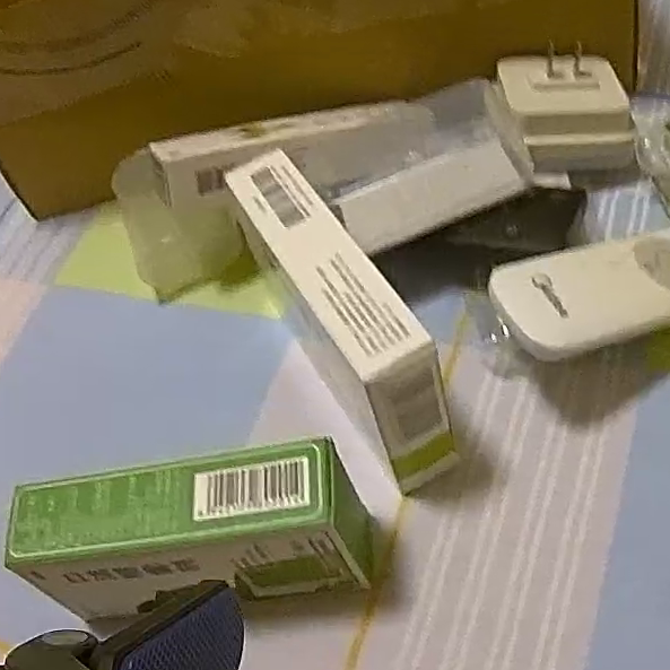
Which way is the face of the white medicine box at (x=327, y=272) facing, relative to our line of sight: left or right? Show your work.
Normal (right, down, forward): x=-0.25, y=-0.60, z=-0.76
Result: Left.
